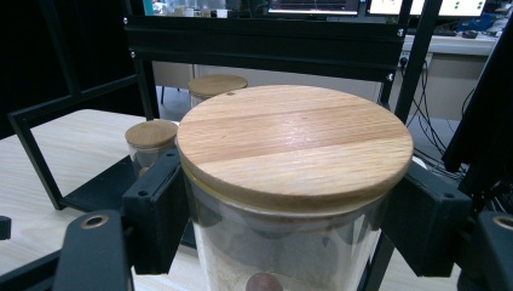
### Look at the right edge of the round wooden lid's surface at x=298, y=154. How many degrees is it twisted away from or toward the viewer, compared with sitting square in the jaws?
Toward the viewer by 1 degree

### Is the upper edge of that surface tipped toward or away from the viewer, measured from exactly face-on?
Away from the viewer

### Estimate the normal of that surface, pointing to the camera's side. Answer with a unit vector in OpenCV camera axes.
[0.00, -0.84, -0.54]

